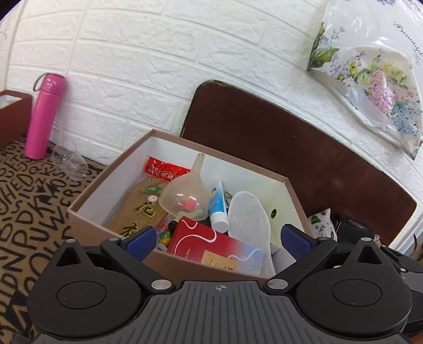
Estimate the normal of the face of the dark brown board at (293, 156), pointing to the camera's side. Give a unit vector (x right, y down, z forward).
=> (-0.06, 0.44, -0.89)
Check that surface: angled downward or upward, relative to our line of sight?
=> downward
